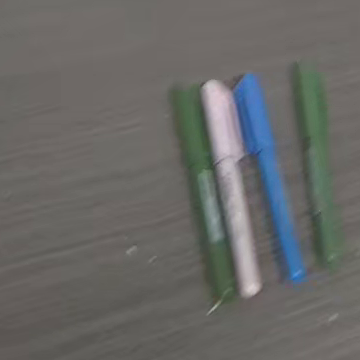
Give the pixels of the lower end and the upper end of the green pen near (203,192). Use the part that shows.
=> (225,300) and (181,83)
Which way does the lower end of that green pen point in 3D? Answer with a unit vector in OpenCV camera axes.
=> [0.16, 0.81, -0.57]
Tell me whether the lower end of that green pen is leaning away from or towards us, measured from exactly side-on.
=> towards us
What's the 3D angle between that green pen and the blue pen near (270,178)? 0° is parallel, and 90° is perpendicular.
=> 3°
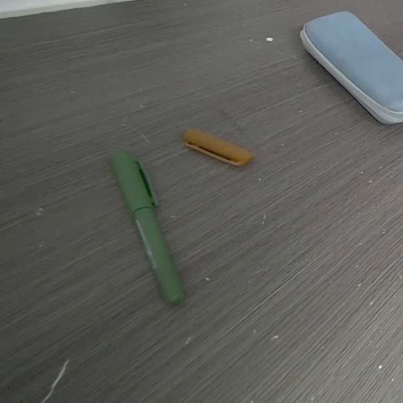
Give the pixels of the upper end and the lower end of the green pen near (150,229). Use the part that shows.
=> (123,151) and (175,305)
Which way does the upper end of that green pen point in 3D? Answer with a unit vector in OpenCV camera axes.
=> [-0.28, -0.79, 0.55]
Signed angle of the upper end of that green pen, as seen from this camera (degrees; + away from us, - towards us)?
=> 33
